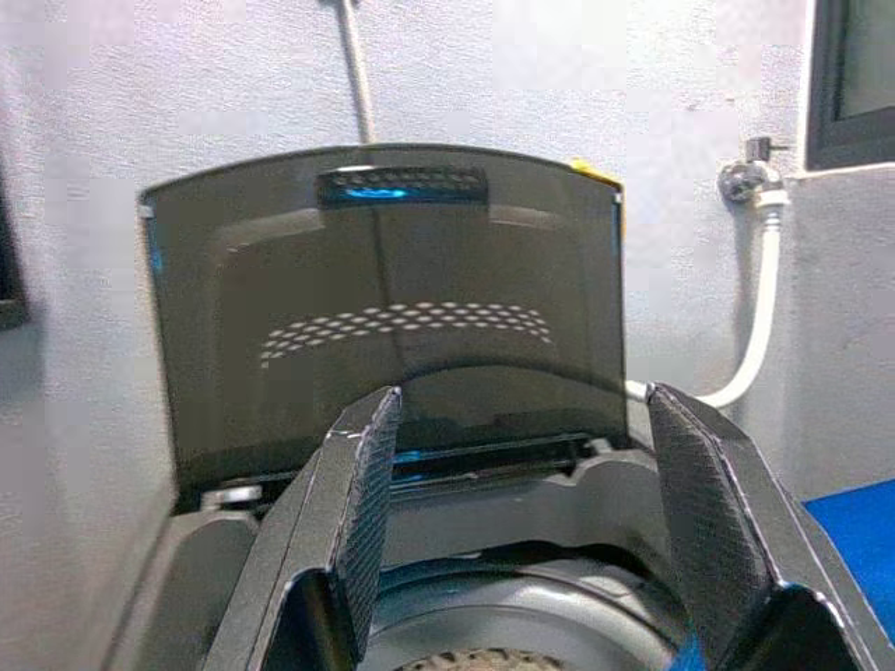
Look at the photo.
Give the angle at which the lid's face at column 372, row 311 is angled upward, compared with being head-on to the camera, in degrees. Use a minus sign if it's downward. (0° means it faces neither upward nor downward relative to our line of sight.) -6
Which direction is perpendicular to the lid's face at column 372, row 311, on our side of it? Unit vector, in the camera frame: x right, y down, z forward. x=0.24, y=0.14, z=-0.96
